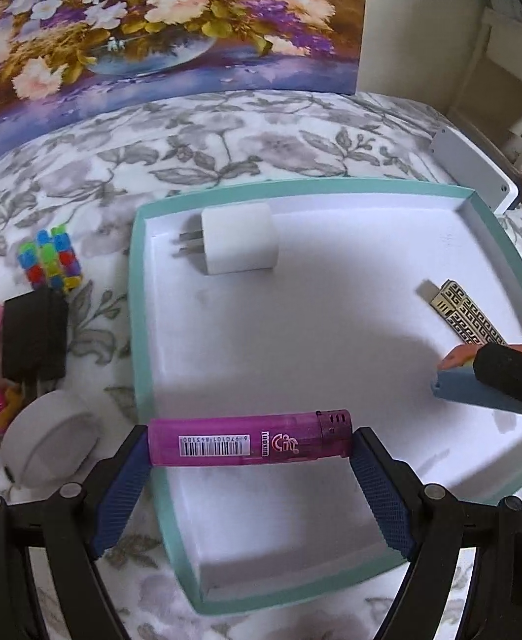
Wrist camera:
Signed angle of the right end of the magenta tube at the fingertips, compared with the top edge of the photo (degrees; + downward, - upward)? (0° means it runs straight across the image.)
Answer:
-3
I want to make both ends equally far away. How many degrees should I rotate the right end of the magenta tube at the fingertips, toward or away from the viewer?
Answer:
turn it 4° toward the viewer
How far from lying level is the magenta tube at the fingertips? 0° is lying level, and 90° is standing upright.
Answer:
3°
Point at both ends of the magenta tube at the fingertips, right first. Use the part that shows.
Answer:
(x=352, y=432) and (x=148, y=443)
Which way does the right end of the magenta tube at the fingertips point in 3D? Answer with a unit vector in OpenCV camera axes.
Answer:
x=0.99, y=-0.03, z=0.12
